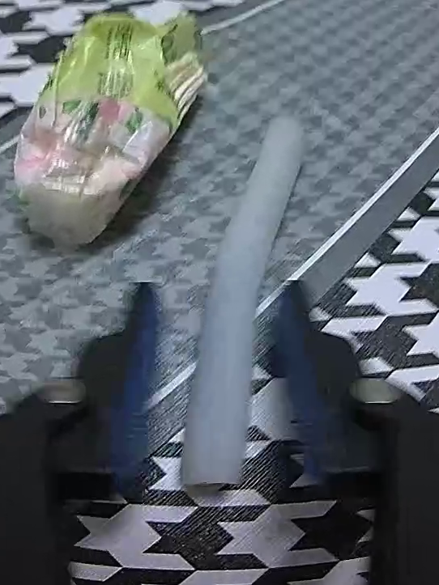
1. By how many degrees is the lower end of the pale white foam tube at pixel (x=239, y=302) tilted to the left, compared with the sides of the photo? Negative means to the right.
13
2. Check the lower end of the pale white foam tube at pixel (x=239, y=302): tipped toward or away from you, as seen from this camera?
toward
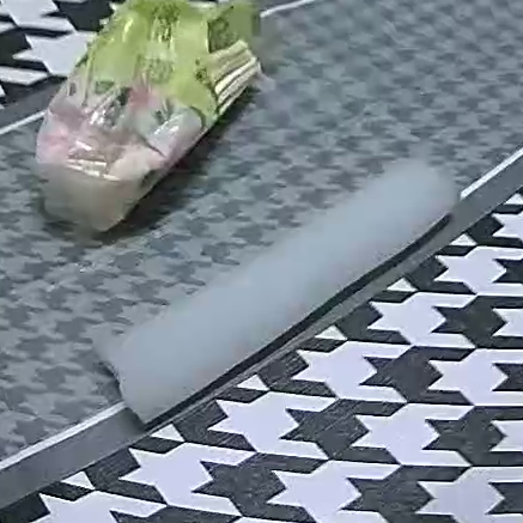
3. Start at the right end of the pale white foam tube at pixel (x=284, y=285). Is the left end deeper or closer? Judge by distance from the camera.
closer
